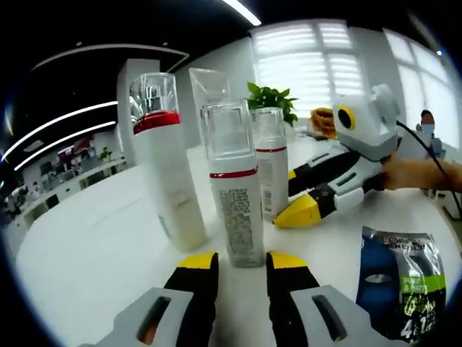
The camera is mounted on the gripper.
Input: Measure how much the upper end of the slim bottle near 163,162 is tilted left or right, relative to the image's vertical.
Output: left by 14 degrees
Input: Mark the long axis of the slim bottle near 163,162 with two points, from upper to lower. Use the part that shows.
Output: 150,72 and 193,249
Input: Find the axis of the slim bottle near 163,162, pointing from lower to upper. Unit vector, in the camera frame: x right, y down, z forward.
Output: [-0.18, -0.95, -0.25]
